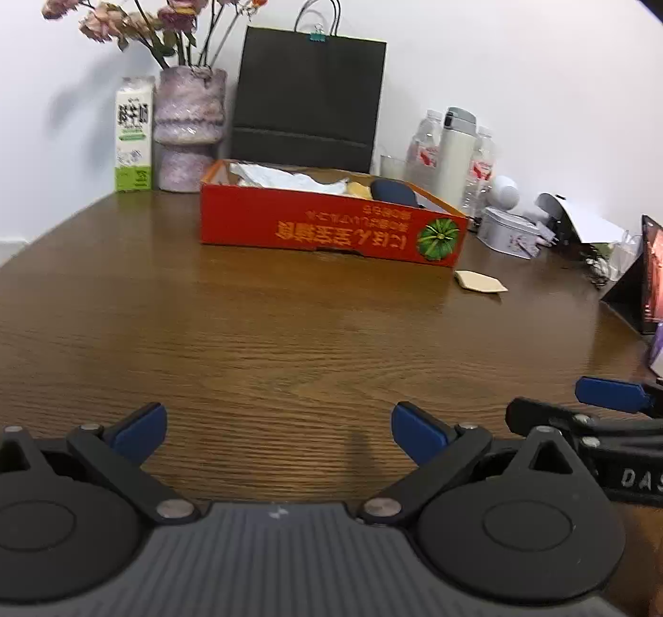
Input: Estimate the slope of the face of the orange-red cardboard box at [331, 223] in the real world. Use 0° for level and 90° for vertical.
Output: 87 degrees
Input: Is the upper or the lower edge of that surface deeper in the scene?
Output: Lower
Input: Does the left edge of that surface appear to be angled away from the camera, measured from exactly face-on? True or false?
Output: False
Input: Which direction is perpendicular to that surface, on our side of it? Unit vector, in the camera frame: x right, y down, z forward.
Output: (0.17, 0.57, -0.80)
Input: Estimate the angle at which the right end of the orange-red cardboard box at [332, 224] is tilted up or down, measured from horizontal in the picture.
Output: Down by 6 degrees
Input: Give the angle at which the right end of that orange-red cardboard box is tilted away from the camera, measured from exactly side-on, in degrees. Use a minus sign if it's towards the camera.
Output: 17
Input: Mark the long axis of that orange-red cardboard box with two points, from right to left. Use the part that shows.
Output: [464, 241] and [198, 215]
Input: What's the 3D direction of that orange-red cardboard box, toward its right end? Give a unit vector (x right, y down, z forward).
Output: (0.96, 0.04, 0.26)
